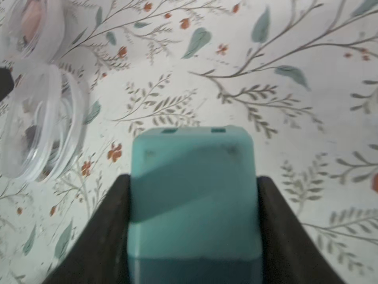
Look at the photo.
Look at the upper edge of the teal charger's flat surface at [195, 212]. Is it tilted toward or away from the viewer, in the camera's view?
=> toward
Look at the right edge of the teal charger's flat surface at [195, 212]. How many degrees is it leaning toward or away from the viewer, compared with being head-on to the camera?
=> 2° away
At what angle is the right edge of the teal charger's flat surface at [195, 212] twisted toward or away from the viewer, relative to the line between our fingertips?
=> 2° away
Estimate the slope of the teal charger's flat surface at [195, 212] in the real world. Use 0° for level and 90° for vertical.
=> 29°
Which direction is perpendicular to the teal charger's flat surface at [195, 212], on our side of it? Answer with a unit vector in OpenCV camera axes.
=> x=0.01, y=0.07, z=-1.00
